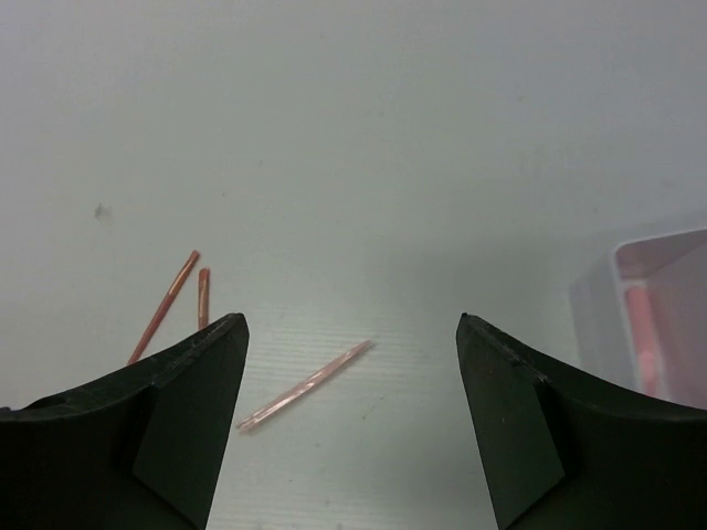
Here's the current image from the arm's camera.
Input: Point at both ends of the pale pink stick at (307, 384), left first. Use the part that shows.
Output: (239, 431) and (371, 341)
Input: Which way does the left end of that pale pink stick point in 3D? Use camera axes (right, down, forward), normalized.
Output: x=-0.83, y=0.56, z=-0.03
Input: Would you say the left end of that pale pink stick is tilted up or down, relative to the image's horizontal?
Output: Down
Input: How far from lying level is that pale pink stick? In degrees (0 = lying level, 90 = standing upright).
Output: 1°
